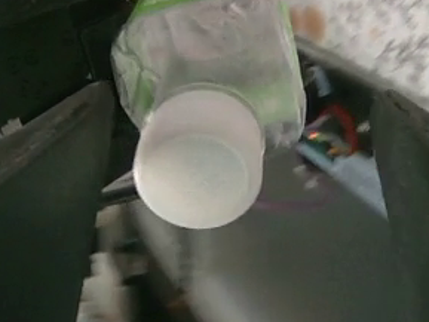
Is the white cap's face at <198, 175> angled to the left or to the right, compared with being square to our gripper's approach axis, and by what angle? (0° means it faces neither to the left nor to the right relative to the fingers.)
0°
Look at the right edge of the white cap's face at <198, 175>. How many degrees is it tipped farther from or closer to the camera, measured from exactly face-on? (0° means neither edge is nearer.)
Closer by 5°
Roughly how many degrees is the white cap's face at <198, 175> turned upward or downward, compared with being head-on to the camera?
Down by 31°
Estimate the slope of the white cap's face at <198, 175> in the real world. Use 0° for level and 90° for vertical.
59°
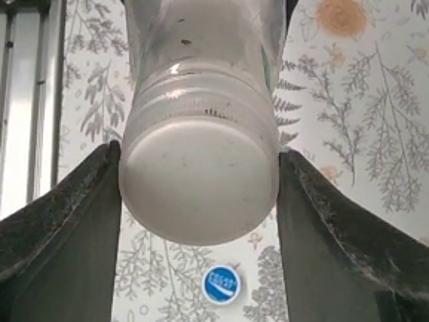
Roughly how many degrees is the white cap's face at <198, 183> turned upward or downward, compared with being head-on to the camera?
Down by 36°
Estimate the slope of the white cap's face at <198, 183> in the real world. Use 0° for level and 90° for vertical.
51°
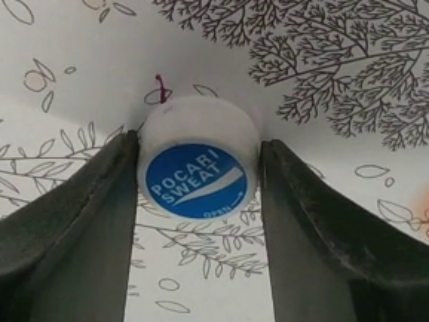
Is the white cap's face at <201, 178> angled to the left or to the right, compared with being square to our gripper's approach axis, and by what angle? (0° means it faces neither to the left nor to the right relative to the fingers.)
Left by 3°
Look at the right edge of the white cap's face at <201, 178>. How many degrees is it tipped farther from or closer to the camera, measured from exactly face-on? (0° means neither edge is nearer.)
Closer by 4°
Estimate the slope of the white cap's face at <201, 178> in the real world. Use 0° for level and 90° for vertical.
1°
